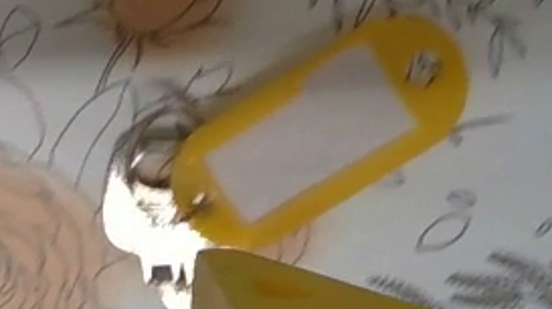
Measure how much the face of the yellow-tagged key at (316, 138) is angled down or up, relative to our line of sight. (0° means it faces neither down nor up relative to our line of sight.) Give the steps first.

Normal (right, down, forward): x=0.19, y=0.39, z=-0.90
Result: Down by 22 degrees

